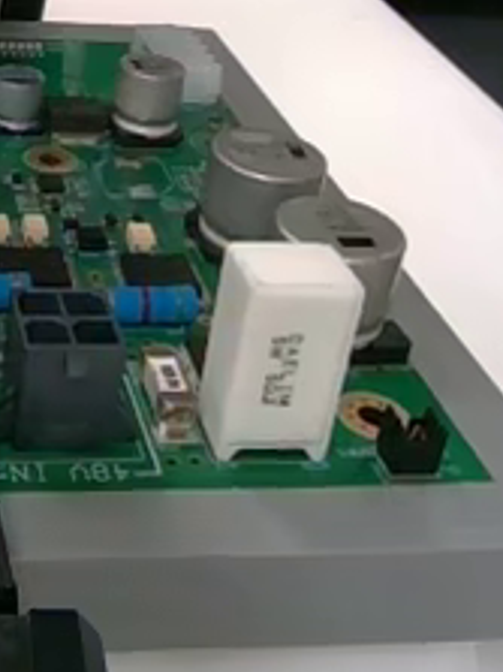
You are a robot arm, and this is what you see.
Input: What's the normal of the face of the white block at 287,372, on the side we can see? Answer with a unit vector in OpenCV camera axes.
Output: (0.26, 0.52, -0.81)
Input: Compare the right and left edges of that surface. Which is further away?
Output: Right.
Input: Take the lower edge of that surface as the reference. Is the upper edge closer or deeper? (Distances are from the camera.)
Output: Closer.
